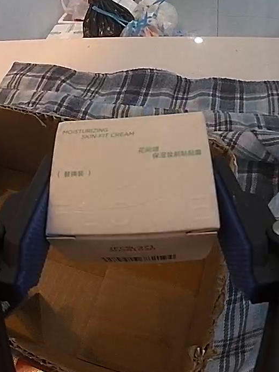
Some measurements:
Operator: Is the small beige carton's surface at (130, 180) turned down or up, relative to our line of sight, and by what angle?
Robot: Up by 23 degrees
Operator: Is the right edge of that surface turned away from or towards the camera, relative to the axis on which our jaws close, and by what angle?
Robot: Towards by 5 degrees
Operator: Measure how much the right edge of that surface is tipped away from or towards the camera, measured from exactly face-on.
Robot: Towards by 5 degrees
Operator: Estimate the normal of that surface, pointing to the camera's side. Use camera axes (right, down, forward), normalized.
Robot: [-0.06, -0.37, -0.93]
